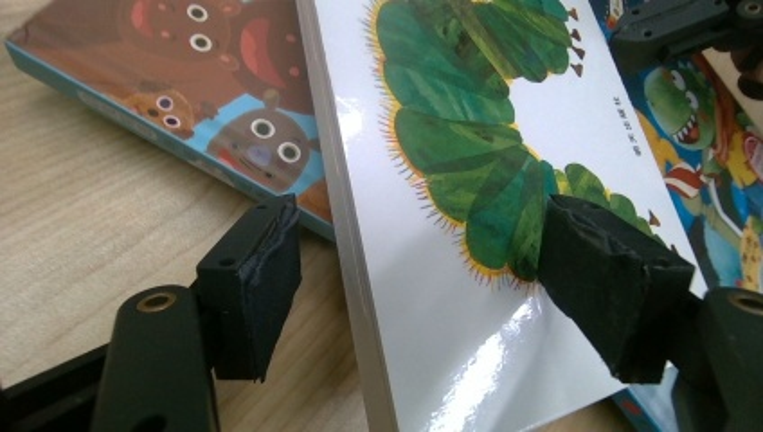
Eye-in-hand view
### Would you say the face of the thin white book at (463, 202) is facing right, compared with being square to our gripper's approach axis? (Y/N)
Y

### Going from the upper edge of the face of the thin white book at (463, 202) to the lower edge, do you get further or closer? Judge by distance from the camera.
closer

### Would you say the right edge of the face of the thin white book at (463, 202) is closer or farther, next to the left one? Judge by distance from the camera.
farther

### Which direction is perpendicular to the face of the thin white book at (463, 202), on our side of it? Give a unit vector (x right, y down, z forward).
(0.39, -0.31, -0.87)

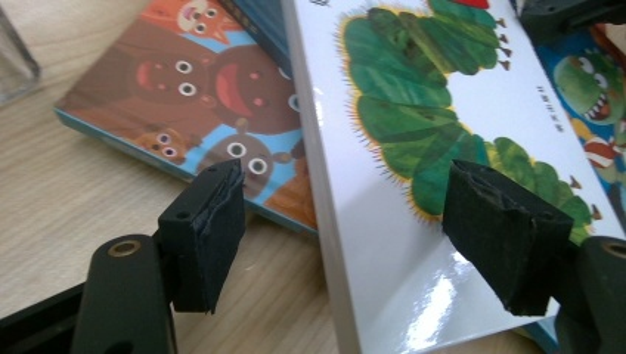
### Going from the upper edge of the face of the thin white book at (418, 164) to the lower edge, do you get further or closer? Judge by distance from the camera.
closer

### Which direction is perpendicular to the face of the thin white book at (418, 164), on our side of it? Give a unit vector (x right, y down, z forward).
(0.29, -0.36, -0.89)

